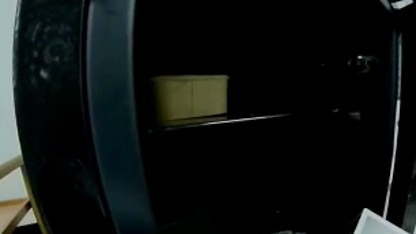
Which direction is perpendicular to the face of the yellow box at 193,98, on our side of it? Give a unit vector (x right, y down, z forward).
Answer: [0.45, 0.14, -0.88]
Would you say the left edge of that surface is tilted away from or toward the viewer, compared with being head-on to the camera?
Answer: Toward the viewer
